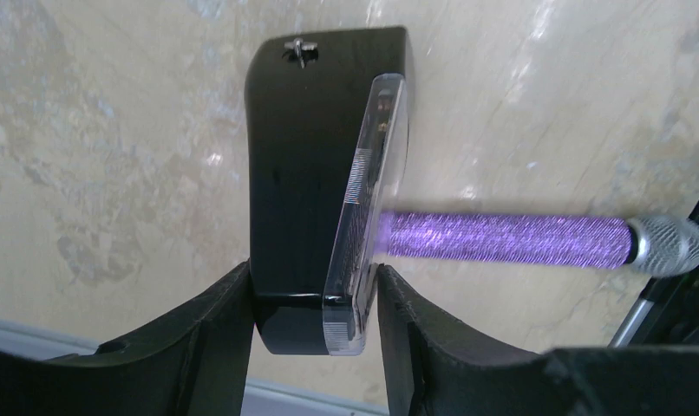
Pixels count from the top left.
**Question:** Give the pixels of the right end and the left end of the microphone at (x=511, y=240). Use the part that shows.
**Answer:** (x=698, y=249) and (x=376, y=233)

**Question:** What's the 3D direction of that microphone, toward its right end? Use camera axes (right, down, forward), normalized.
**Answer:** (1.00, 0.04, -0.06)

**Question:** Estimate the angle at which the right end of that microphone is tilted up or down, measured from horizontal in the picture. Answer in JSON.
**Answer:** {"direction": "down", "degrees": 3}

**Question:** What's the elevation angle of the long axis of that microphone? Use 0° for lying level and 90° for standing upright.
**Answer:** 3 degrees

